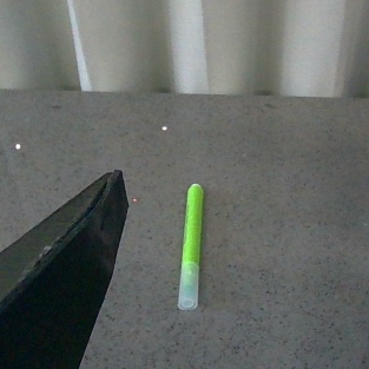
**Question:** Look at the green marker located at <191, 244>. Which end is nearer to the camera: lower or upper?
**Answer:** Lower.

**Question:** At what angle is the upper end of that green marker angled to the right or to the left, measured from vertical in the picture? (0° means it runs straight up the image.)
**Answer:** Right by 4°.

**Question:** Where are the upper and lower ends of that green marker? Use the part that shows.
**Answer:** <196, 184> and <187, 309>

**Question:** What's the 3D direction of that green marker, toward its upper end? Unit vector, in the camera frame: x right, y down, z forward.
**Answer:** [0.06, -0.69, 0.73]

